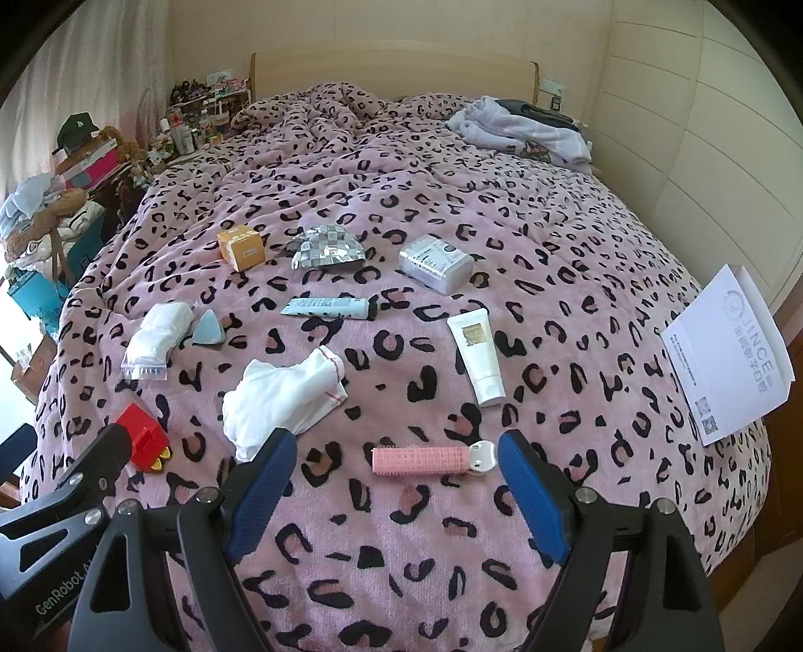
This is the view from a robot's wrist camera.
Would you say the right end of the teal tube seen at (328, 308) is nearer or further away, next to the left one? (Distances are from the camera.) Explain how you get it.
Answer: Ends: right (377, 310); left (280, 306)
Axis, left to right (right, down, forward): (0.99, 0.06, -0.11)
Result: nearer
